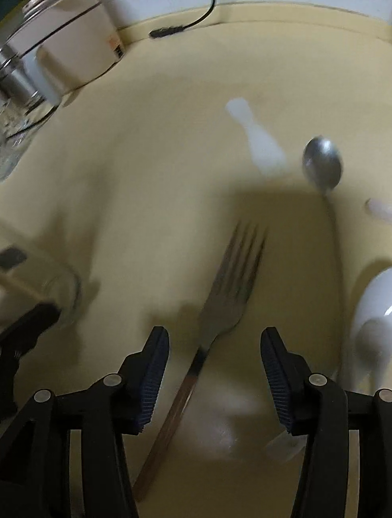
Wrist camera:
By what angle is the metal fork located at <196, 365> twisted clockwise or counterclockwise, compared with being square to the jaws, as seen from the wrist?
clockwise by 25°
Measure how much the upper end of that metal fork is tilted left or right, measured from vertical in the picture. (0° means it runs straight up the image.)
right by 24°
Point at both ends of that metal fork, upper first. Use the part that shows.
<255, 225> and <134, 499>
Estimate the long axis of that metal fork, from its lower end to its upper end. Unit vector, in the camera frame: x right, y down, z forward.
(0.40, -0.90, 0.17)
